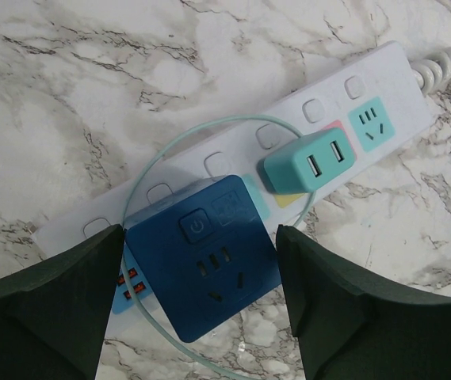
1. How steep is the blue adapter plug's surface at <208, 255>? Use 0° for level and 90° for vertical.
2 degrees.
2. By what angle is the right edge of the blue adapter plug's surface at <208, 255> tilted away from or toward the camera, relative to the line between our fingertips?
17 degrees away.
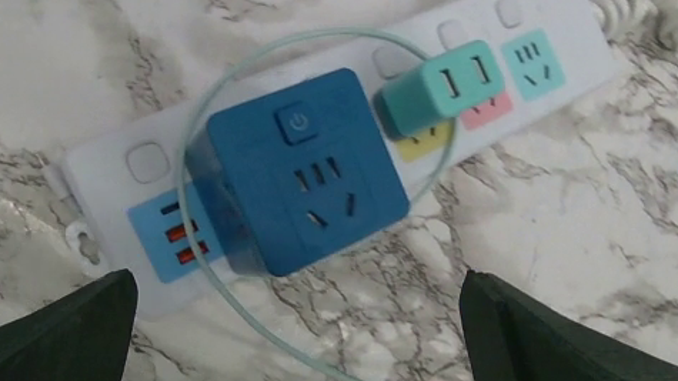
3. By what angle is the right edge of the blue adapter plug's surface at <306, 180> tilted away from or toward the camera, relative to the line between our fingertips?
22 degrees away.
